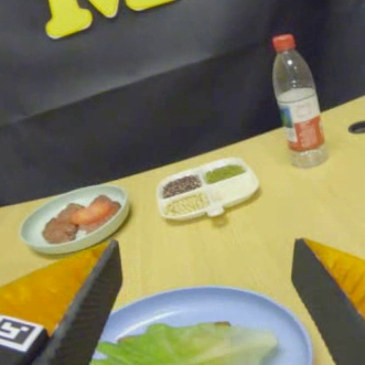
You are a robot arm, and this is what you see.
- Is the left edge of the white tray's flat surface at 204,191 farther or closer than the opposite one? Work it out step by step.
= Normal (right, down, forward): (-0.32, -0.84, -0.43)
Result: Farther
